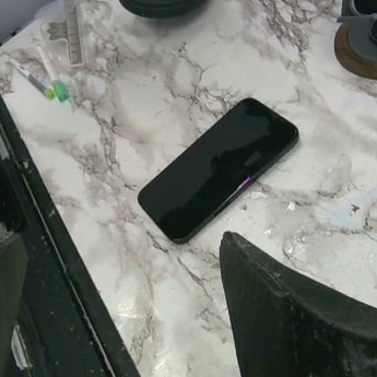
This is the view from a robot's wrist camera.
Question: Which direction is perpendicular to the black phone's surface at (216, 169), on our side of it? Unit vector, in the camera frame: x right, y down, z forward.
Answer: (-0.32, -0.45, -0.84)

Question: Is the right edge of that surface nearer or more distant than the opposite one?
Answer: nearer

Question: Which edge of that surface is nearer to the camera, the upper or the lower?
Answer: lower

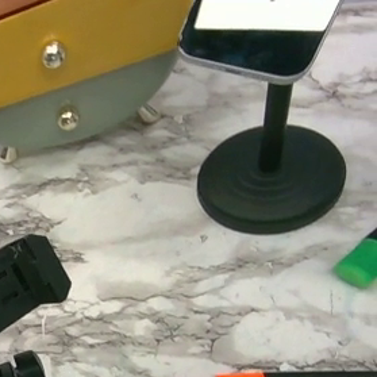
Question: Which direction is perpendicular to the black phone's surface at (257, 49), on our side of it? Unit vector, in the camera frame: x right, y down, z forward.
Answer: (0.04, -0.19, -0.98)

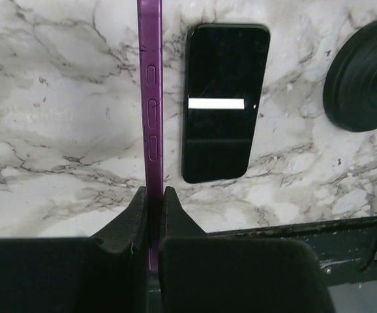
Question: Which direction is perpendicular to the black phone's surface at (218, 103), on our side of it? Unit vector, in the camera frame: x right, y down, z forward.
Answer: (0.28, 0.45, -0.85)

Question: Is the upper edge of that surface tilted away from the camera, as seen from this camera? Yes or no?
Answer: no

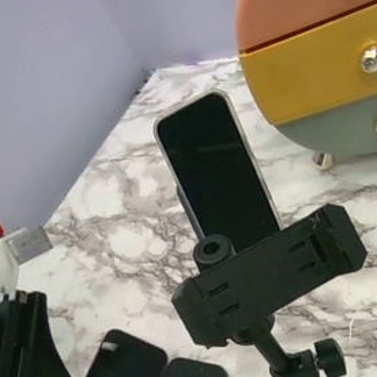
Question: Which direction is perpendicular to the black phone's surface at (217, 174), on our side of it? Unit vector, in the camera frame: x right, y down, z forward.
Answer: (-0.24, 0.12, -0.96)

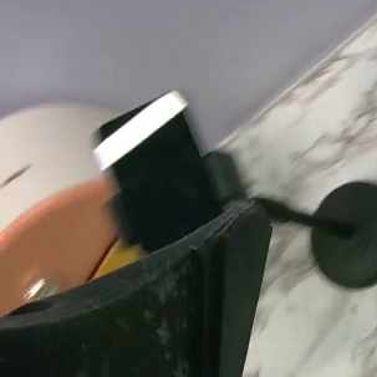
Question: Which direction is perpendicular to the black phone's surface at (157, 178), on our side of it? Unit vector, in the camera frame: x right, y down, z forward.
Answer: (-0.49, 0.05, -0.87)

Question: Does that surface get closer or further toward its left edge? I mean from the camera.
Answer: further

